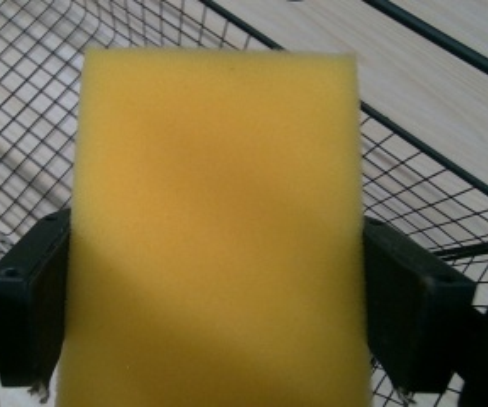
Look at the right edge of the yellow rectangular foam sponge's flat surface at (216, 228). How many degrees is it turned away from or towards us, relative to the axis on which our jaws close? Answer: 0°
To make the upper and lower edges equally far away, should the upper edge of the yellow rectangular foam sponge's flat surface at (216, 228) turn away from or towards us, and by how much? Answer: Turn it 3° towards us
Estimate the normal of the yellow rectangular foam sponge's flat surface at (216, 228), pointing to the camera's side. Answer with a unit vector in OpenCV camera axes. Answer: [0.19, -0.11, -0.97]
